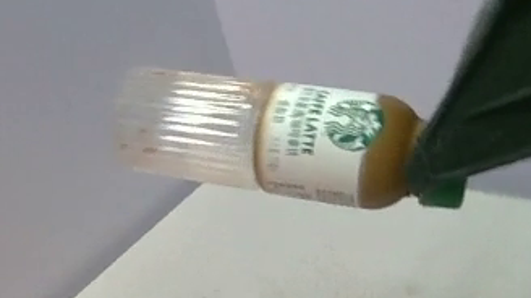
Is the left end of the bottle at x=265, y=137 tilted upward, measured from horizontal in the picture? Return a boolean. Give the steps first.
Ends: left x=115, y=116; right x=415, y=159
Result: True
